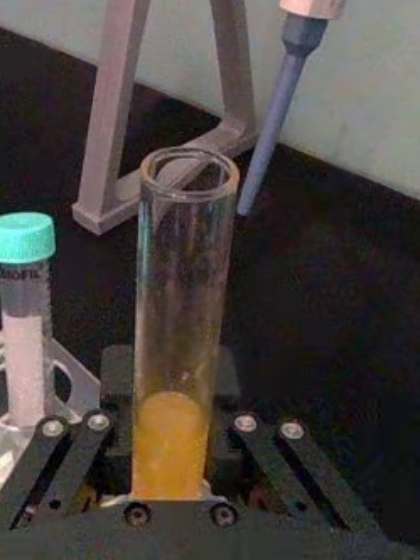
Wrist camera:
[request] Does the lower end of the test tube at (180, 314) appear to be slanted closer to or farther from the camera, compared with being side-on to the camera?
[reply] Farther.
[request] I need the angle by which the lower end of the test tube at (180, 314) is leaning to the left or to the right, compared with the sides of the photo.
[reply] Left by 4°.
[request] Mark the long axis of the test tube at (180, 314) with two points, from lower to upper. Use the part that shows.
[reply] (168, 501) and (190, 147)
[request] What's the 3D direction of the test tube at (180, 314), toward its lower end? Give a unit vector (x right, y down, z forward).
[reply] x=-0.08, y=0.82, z=0.57
